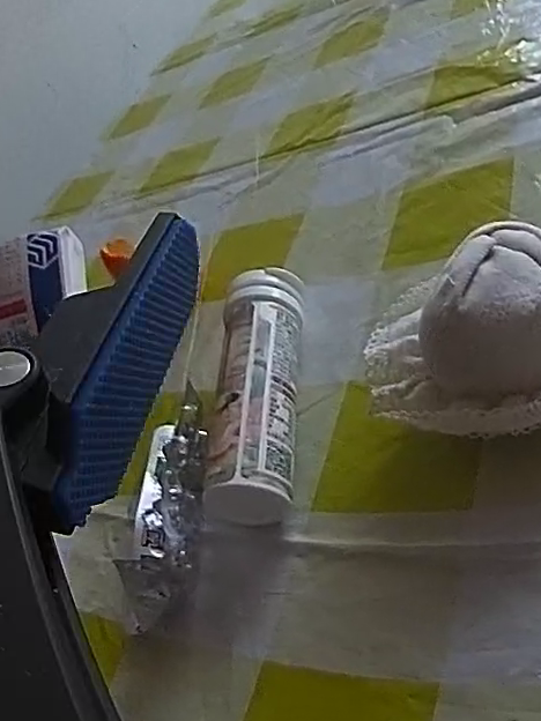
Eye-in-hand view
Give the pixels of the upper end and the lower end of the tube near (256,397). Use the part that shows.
(270,266) and (244,527)
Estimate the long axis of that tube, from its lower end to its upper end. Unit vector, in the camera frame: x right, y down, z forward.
[0.08, -0.77, 0.64]
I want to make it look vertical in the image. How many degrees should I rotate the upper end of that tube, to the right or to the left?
turn it left by 6 deg
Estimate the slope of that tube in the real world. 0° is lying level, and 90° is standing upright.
1 deg
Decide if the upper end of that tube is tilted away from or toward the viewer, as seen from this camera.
away
